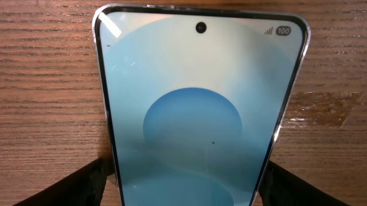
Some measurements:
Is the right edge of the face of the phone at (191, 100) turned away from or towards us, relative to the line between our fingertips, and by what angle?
0°
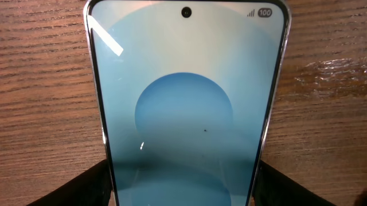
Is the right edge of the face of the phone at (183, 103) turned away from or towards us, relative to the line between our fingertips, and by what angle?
0°
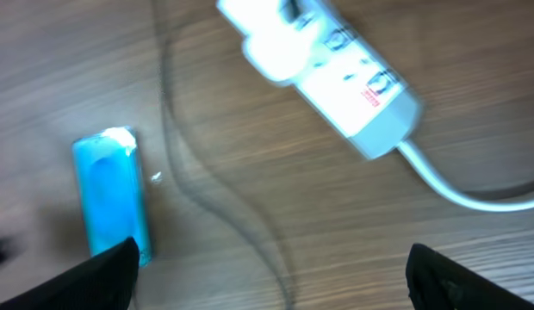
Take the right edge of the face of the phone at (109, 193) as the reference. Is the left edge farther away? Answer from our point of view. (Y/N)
Y
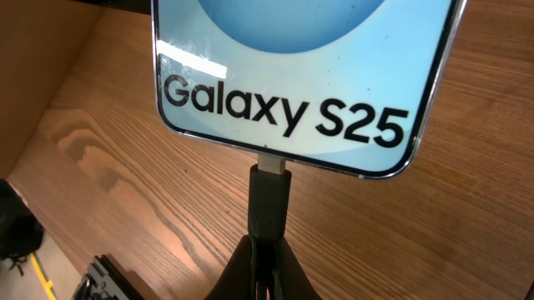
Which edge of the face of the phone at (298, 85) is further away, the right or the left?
left
